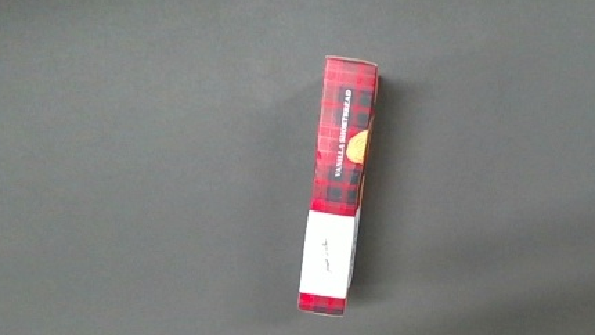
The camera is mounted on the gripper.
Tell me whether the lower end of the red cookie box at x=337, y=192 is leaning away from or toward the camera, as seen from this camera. away
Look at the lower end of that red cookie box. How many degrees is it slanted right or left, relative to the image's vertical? left by 8°
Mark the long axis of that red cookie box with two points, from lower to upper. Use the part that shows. x=321, y=314 and x=354, y=59
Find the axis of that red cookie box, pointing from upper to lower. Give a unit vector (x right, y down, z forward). (-0.13, 0.99, 0.11)
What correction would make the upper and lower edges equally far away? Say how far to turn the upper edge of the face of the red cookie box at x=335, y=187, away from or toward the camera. turn it away from the camera by 7°
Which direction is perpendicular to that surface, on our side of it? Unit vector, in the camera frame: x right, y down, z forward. (-0.13, 0.09, -0.99)
